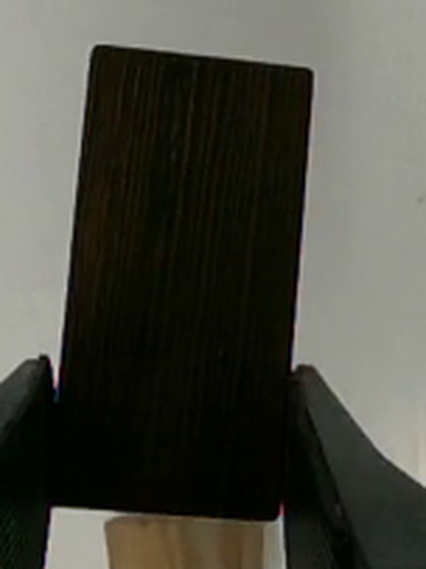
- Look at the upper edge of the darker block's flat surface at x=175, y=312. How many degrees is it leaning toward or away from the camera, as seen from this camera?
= Away by 3°
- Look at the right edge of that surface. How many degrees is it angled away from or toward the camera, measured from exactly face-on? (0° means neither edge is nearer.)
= 0°
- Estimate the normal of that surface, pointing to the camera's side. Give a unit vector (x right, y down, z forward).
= (0.04, -0.08, -1.00)
